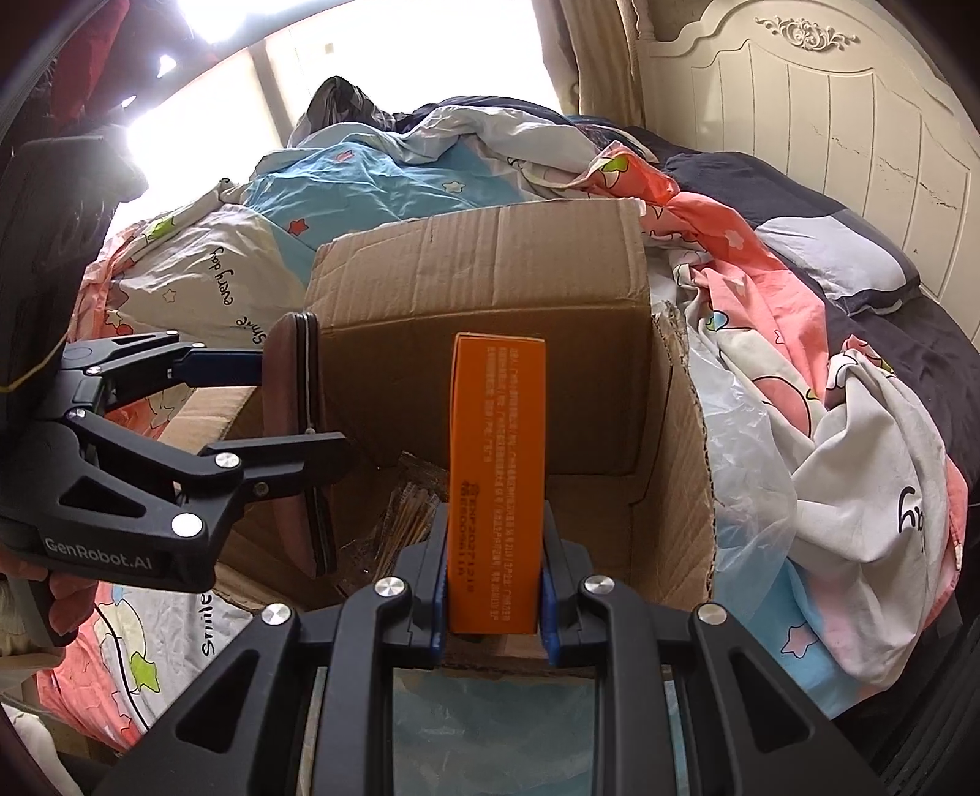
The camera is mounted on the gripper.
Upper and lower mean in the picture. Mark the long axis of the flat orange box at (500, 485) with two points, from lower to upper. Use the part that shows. (493, 636) and (505, 333)
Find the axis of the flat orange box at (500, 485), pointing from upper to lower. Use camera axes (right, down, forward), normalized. x=-0.04, y=0.98, z=-0.21
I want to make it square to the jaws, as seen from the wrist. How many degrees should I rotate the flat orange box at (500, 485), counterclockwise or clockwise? Turn it CCW by 2°.
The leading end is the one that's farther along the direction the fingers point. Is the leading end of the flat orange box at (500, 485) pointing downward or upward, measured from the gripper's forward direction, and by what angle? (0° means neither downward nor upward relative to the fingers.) Up by 66°.
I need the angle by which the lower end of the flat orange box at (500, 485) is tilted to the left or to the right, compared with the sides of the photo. Left by 2°.
